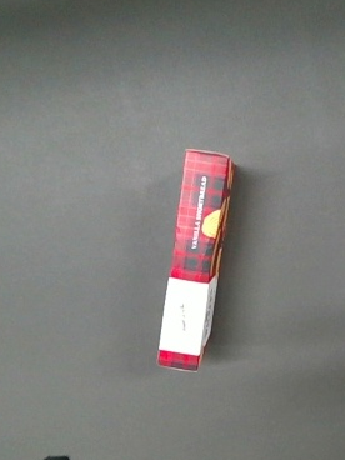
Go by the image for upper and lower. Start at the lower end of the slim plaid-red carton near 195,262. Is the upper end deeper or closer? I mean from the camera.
closer

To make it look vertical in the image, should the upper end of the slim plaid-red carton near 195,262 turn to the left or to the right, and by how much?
turn it 8 deg left

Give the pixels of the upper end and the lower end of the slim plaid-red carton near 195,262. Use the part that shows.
211,152 and 180,368

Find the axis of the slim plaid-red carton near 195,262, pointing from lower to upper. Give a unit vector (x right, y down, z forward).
(0.14, -0.99, -0.10)

